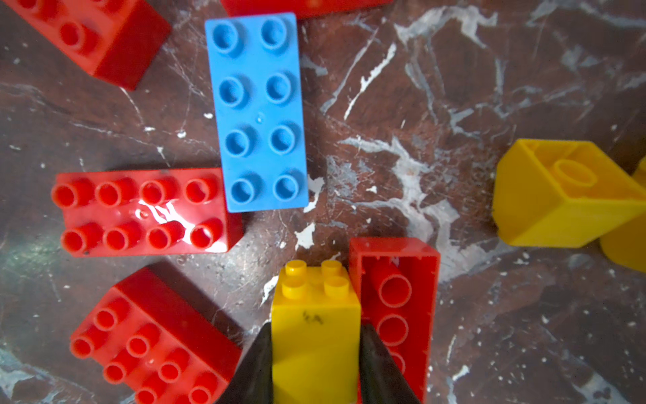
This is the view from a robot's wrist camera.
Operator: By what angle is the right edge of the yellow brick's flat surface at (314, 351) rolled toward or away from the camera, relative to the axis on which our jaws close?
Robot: away by 2°
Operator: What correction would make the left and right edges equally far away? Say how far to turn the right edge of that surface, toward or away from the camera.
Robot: turn it toward the camera by 3°
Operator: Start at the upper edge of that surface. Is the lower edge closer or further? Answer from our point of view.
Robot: further
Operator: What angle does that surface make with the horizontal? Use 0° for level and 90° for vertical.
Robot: 3°
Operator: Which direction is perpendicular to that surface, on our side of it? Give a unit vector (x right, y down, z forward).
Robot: x=0.08, y=0.13, z=-0.99
